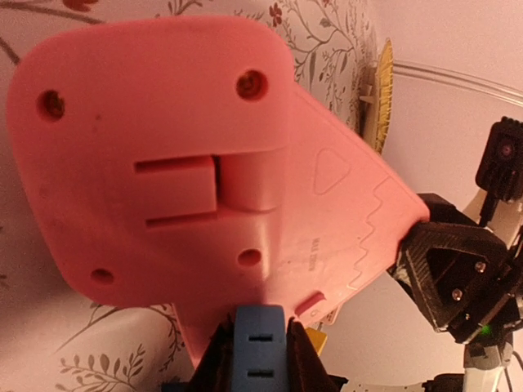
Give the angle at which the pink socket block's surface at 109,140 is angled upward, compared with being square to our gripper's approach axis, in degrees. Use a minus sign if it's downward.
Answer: -5
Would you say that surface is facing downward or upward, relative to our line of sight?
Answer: Down.
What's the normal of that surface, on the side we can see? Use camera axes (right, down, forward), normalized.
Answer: x=0.34, y=0.49, z=-0.80
